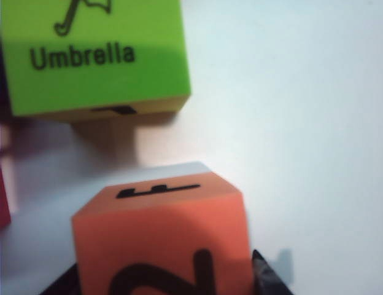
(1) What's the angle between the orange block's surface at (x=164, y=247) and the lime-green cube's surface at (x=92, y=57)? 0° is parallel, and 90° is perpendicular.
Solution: 4 deg.
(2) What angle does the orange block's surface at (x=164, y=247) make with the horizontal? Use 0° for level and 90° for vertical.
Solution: 3 deg.
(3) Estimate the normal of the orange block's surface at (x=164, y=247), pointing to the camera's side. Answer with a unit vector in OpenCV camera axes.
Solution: [0.09, -0.01, -1.00]
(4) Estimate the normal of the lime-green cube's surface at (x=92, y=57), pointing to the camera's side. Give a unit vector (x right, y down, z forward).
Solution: [0.13, 0.04, -0.99]
